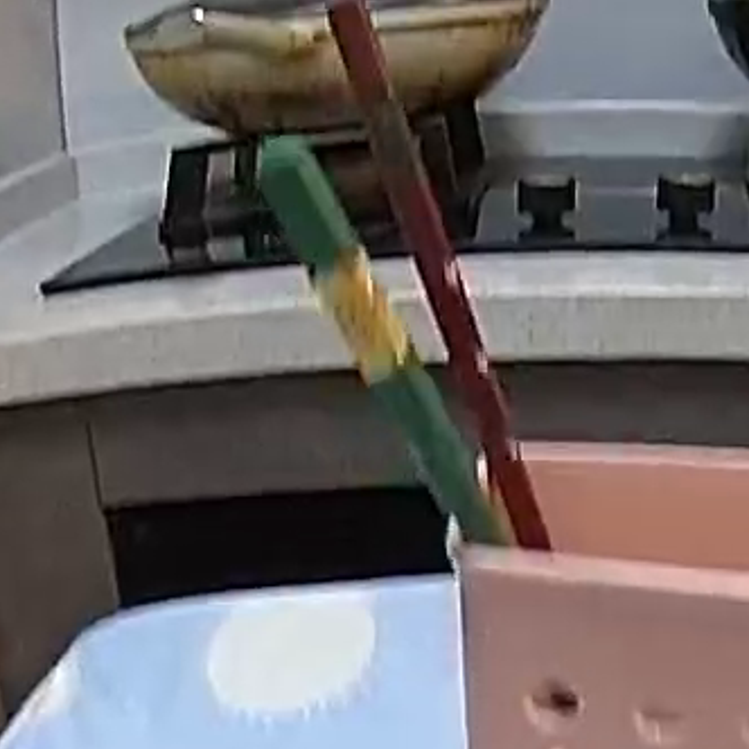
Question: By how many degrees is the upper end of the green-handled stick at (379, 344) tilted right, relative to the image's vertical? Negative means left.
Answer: -29

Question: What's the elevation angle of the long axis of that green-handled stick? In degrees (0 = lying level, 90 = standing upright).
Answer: 65°.

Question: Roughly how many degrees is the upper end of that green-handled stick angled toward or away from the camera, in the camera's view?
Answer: 24° toward.

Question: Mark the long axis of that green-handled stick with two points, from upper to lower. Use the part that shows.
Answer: (267, 138) and (493, 552)

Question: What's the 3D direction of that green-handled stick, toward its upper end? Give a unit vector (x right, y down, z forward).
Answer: x=-0.44, y=-0.80, z=-0.41

